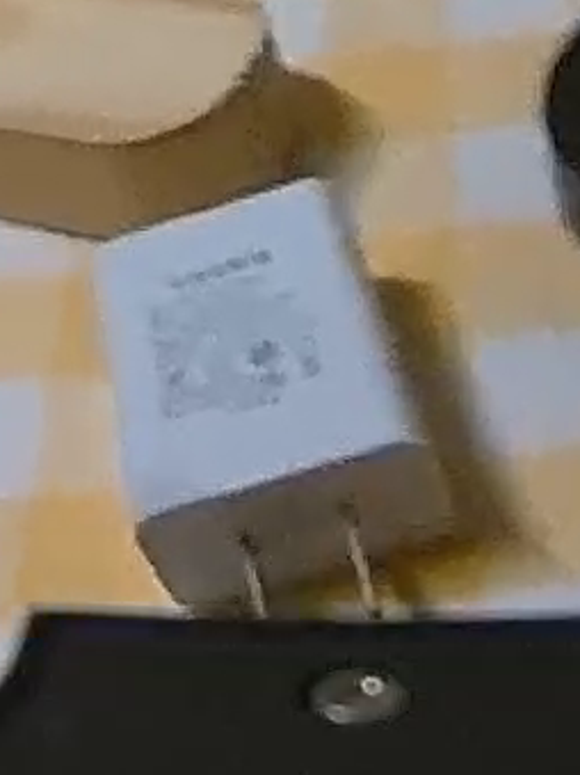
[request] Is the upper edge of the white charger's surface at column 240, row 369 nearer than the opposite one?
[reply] no
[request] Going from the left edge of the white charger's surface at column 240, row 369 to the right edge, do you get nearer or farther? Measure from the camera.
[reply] nearer
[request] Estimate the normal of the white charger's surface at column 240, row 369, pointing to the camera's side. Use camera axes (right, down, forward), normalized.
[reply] [-0.25, -0.58, -0.77]
